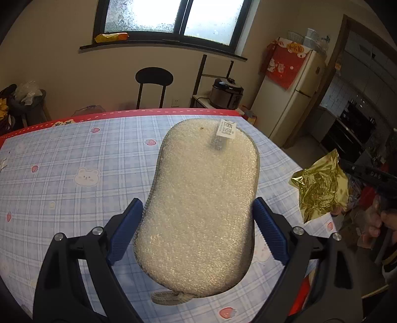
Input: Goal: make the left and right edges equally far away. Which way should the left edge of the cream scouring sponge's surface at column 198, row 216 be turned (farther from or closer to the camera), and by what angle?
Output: Turn it farther from the camera by 4 deg.
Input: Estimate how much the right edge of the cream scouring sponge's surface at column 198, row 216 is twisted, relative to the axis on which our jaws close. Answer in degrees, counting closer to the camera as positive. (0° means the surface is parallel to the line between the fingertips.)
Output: -3
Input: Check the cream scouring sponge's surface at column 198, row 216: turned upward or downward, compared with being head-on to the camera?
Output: Up.
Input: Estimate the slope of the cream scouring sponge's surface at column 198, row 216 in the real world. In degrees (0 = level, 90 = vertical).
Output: 15 deg.
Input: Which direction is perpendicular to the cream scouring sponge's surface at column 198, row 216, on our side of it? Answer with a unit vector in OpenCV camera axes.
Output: (0.06, -0.52, -0.85)
